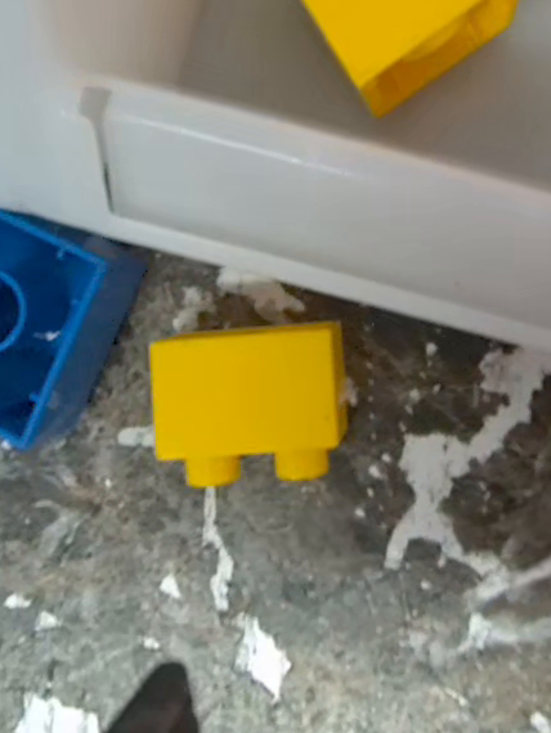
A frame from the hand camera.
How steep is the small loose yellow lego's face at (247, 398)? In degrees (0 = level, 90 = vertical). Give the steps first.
Normal (right, down, forward): [-0.18, 0.15, -0.97]
Up: [-0.19, 0.11, -0.98]
Result: 2°.
